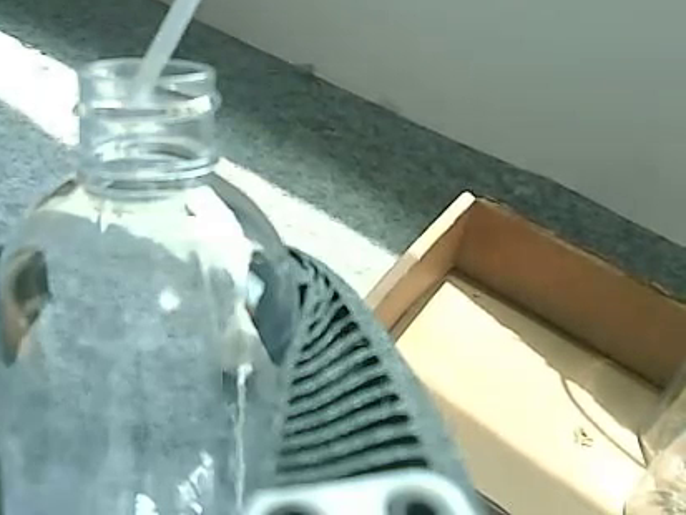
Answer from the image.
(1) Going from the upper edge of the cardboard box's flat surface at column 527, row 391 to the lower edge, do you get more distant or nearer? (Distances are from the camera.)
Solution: nearer
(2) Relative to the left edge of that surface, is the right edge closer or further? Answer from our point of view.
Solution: further
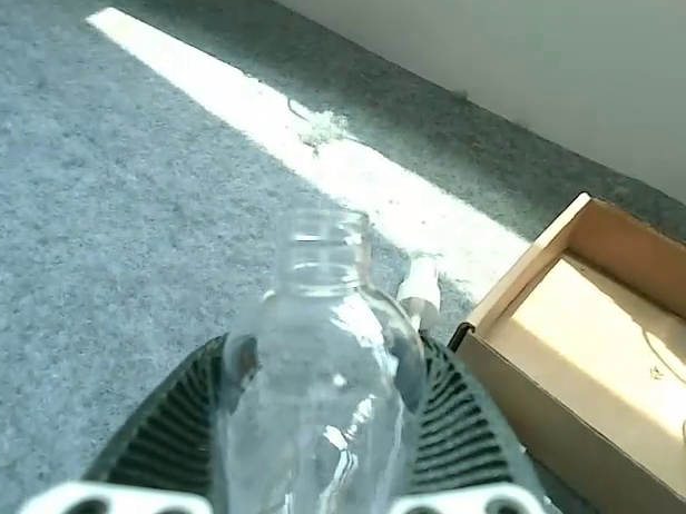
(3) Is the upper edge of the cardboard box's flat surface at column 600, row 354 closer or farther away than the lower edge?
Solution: farther away
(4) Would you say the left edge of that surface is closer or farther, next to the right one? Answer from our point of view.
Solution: closer
